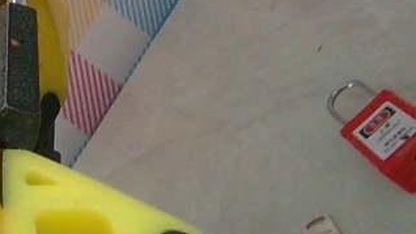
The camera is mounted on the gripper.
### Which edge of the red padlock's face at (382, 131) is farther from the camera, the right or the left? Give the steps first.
Normal (right, down, forward): (-0.71, -0.52, -0.48)
Result: Left

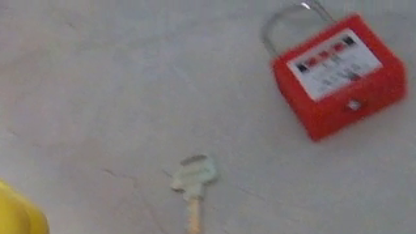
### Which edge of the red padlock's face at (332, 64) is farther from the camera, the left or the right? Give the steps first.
Normal (right, down, forward): (-0.33, -0.65, -0.68)
Result: Left

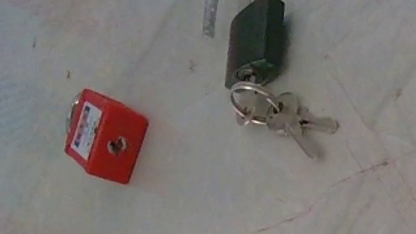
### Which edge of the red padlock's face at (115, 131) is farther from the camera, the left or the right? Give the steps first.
Normal (right, down, forward): (0.38, 0.15, -0.91)
Result: Right

